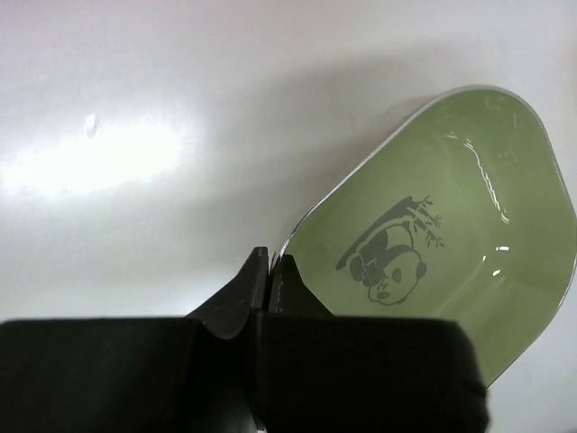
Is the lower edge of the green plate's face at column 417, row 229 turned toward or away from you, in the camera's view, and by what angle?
away by 14 degrees
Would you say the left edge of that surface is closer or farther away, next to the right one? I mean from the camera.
closer
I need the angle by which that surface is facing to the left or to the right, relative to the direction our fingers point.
right by 15 degrees
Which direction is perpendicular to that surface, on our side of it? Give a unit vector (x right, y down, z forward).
x=0.19, y=0.18, z=-0.96
